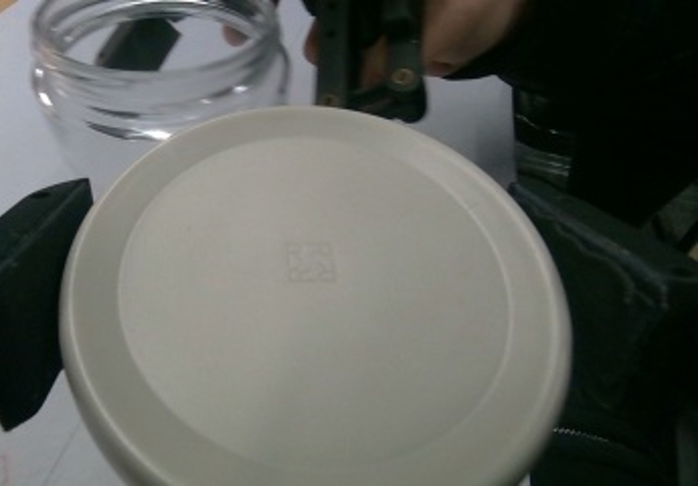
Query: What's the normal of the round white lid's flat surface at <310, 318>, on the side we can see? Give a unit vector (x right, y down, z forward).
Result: x=0.17, y=-0.53, z=-0.83
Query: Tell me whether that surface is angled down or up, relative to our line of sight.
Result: up
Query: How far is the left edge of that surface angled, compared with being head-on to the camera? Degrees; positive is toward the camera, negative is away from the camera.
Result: 6
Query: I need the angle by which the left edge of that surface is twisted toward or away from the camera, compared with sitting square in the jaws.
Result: 1 degree toward
